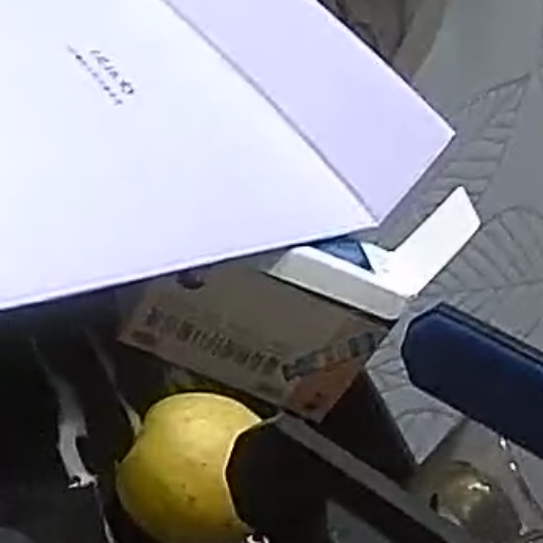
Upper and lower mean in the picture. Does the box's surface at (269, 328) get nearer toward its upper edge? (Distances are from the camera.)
Yes.
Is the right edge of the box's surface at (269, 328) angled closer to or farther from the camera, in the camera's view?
Farther.
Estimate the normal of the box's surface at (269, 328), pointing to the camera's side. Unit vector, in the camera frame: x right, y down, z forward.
[0.14, 0.62, -0.77]
